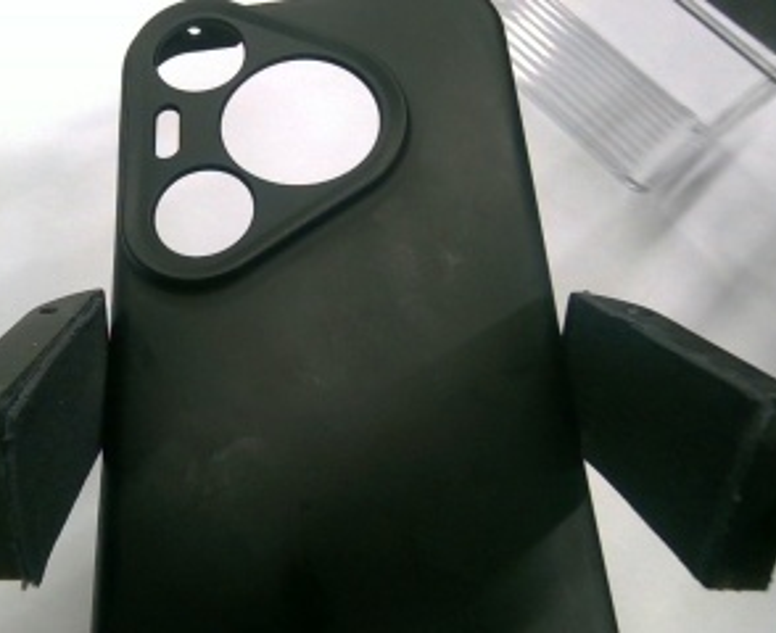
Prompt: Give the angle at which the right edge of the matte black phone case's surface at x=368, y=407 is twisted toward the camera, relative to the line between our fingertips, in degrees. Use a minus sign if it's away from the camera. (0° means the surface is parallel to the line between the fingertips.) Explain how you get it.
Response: Normal (right, down, forward): [0.19, -0.23, -0.95]
Line between the fingertips: [0.98, 0.00, 0.19]
Result: 0

